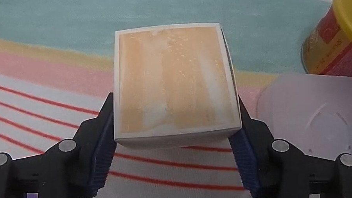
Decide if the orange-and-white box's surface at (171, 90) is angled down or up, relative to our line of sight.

up

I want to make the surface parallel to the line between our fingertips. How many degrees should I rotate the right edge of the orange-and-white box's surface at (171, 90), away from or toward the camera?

0°

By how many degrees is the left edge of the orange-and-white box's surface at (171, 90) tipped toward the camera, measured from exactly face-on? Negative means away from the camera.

1

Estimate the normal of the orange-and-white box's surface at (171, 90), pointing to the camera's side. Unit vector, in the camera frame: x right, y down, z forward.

(0.03, -0.25, -0.97)

